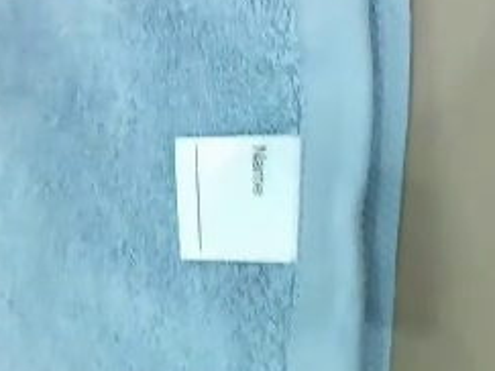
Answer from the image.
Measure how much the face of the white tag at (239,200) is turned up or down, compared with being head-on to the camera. 10° down
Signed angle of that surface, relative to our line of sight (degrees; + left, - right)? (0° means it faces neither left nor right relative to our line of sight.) 16
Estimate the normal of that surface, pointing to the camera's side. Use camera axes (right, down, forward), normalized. x=-0.26, y=0.15, z=-0.95
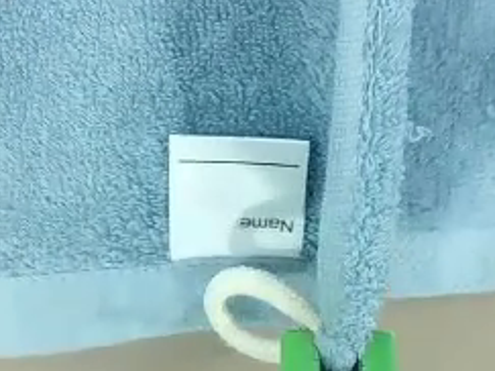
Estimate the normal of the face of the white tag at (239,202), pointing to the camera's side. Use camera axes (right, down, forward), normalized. x=0.00, y=0.33, z=-0.95
